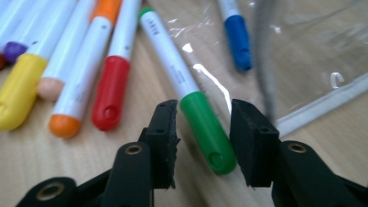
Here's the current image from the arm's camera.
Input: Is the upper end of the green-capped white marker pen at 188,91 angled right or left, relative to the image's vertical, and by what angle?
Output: left by 28 degrees
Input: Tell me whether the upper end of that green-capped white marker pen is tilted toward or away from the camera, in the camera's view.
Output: away
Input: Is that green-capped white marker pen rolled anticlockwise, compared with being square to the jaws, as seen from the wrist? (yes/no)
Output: yes
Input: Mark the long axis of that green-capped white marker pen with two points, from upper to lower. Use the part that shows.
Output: 144,8 and 230,172
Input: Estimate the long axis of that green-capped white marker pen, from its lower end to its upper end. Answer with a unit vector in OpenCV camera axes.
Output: (-0.40, -0.81, 0.43)
